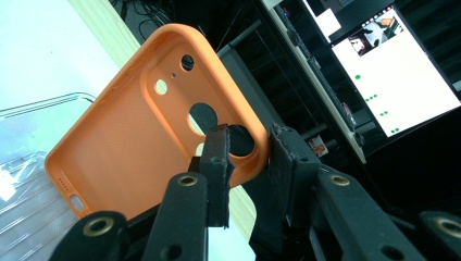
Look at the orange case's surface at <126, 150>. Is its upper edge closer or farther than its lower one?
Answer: Closer.
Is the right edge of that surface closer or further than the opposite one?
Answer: Closer.
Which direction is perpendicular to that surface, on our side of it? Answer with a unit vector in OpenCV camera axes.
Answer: x=-0.29, y=0.28, z=-0.92
